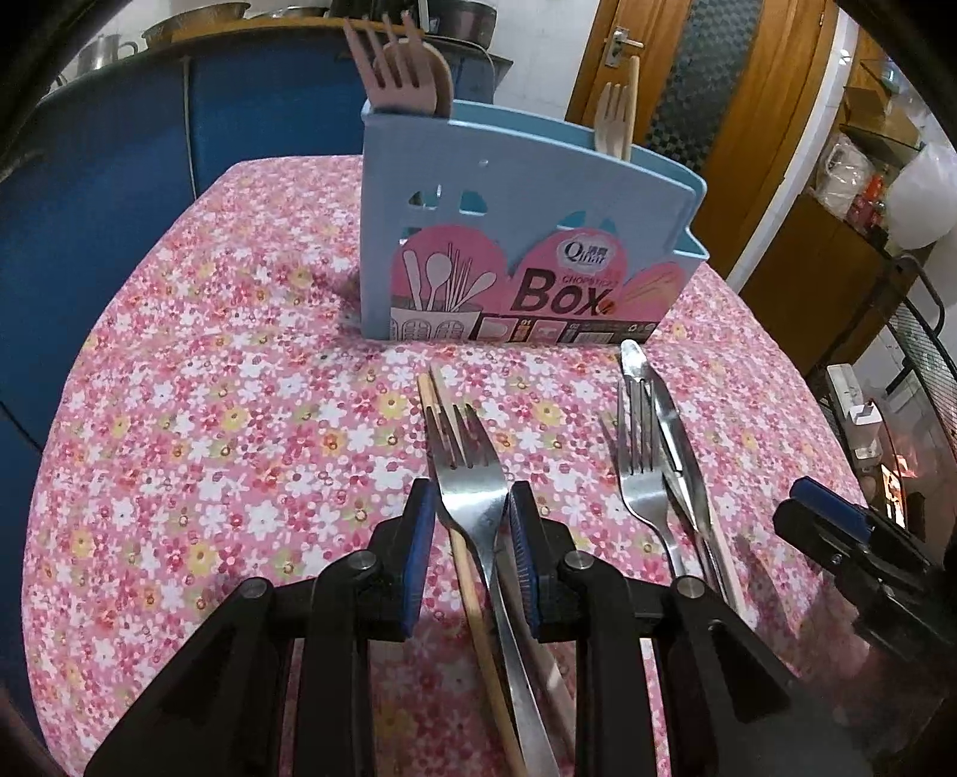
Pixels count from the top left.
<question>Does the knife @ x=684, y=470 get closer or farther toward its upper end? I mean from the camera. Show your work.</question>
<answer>Ends: upper x=633, y=336; lower x=717, y=607
Axis, lower to upper (right, down, forward): (-0.07, -0.80, 0.59)
Result: farther</answer>
